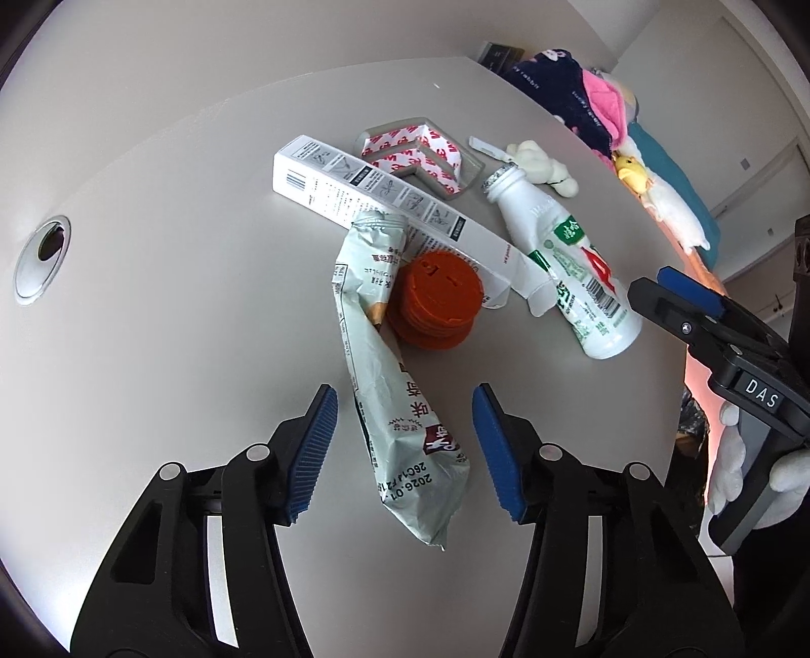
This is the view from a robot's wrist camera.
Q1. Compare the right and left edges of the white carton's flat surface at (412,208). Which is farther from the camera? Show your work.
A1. Normal (right, down, forward): [0.32, -0.34, -0.88]
Result: the right edge

